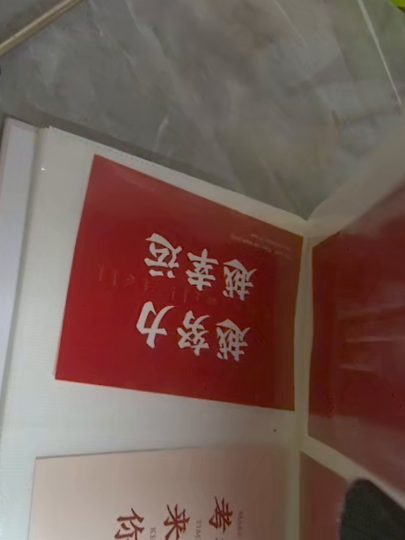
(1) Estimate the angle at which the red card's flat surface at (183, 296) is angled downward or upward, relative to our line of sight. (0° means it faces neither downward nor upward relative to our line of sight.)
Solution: 2° up
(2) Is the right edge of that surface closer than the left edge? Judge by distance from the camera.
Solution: No
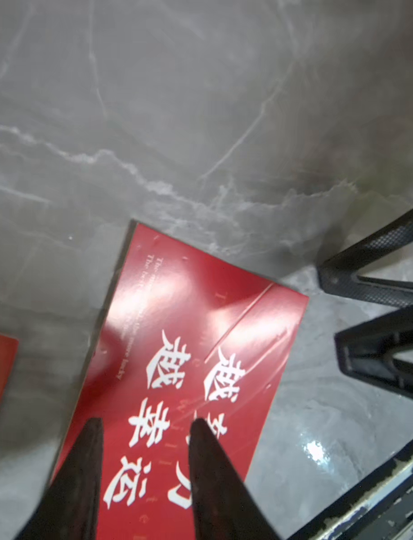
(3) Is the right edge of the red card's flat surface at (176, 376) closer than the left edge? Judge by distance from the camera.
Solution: No
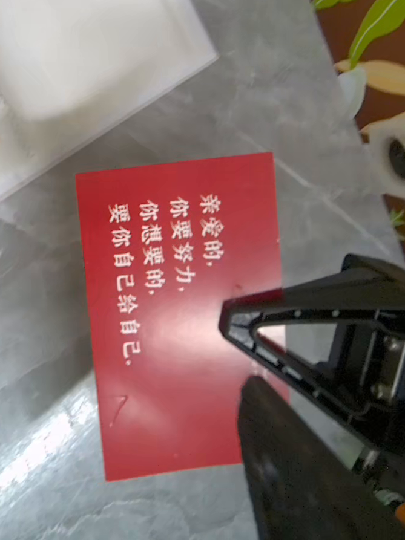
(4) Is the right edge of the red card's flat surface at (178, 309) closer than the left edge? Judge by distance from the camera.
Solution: No
